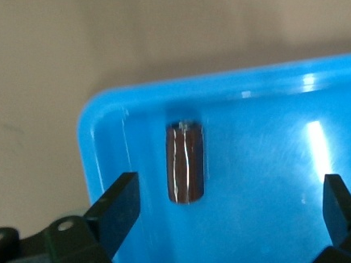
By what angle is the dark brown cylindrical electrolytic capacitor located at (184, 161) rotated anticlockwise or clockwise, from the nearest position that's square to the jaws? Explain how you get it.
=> Ends: upper (182, 122); lower (186, 203)
Axis, lower to upper (right, down, forward): x=-0.07, y=-0.97, z=-0.21
Fingers: x=0.23, y=-0.26, z=0.94
Result: 1° anticlockwise
